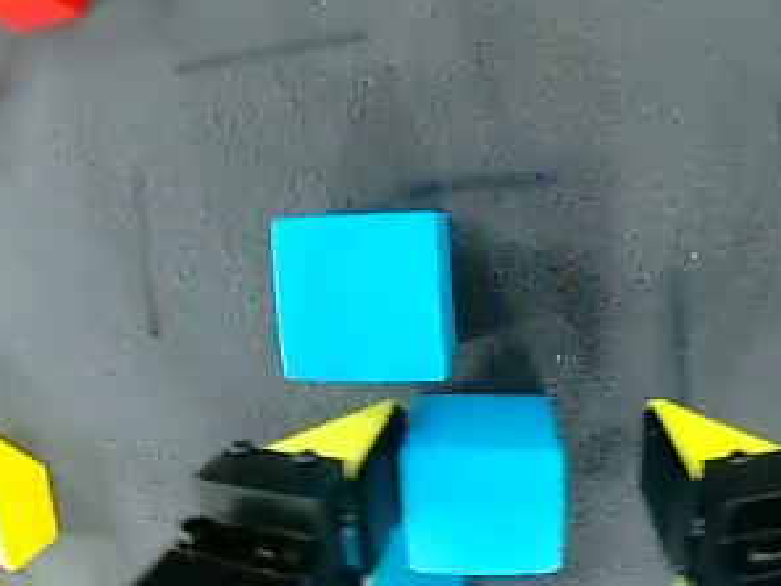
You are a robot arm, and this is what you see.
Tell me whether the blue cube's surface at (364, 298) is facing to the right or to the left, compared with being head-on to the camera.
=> To the left.
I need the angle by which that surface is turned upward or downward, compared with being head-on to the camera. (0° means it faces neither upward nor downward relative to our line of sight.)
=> Downward by 9°.
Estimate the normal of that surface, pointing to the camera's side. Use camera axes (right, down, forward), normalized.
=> x=-0.18, y=0.15, z=-0.97
